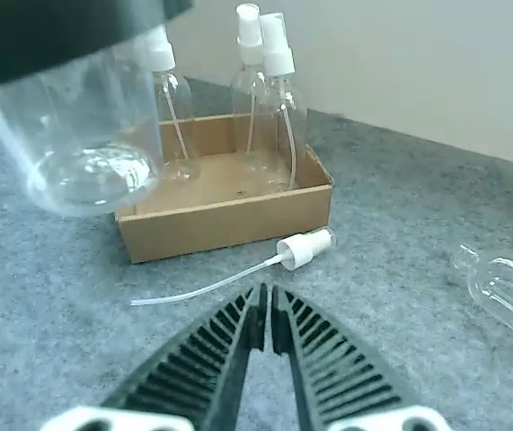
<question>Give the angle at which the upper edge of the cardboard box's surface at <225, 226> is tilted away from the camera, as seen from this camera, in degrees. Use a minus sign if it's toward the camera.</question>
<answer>-40</answer>
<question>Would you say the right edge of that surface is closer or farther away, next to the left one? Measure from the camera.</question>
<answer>farther away</answer>
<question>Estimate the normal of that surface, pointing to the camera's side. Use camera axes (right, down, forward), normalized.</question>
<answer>(0.23, 0.61, -0.76)</answer>
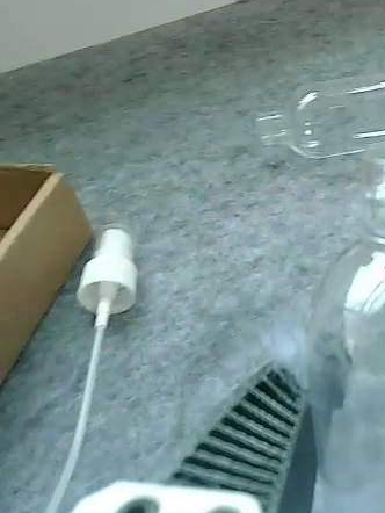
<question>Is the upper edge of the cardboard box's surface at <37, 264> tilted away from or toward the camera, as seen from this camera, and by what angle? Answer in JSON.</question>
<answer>{"direction": "toward", "degrees": 8}</answer>
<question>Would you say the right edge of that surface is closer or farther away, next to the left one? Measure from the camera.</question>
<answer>farther away</answer>
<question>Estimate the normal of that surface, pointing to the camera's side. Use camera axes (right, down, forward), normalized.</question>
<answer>(0.92, 0.08, -0.39)</answer>
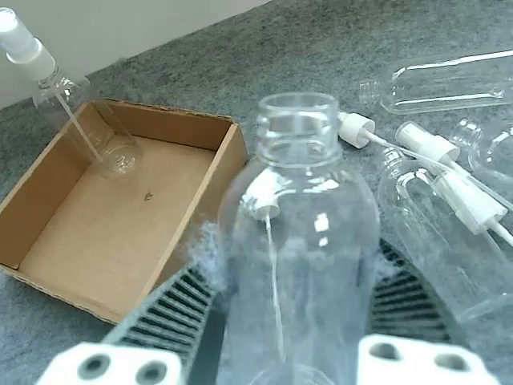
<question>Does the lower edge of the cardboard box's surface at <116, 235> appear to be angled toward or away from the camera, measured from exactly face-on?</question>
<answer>toward</answer>
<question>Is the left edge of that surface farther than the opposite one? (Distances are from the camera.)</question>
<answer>yes</answer>
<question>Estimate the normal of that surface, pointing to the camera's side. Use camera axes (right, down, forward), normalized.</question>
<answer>(-0.21, -0.53, -0.82)</answer>
